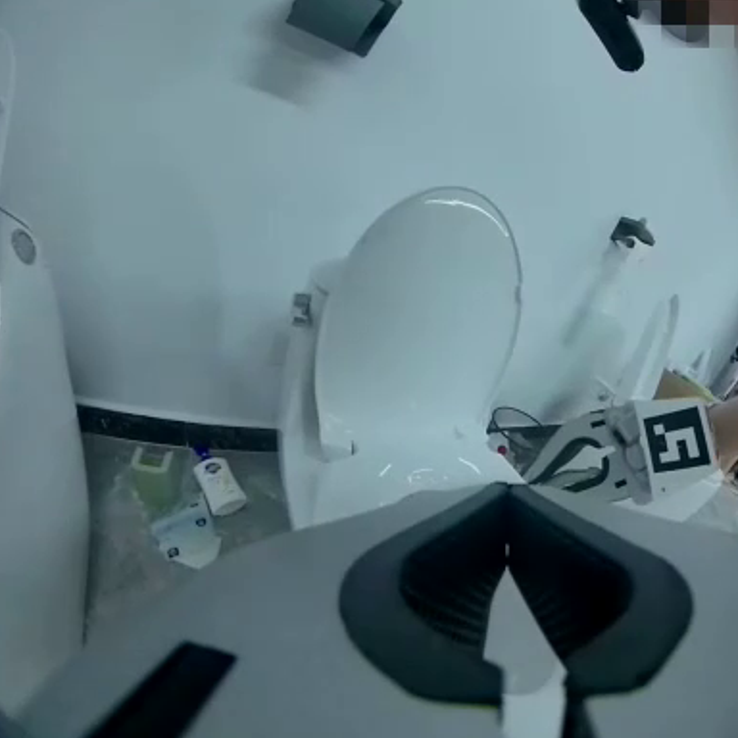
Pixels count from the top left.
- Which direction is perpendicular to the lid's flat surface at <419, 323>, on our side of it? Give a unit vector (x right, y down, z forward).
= x=0.26, y=0.38, z=-0.88
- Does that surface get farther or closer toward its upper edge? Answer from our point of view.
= closer
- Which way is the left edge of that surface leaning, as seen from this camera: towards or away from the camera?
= towards
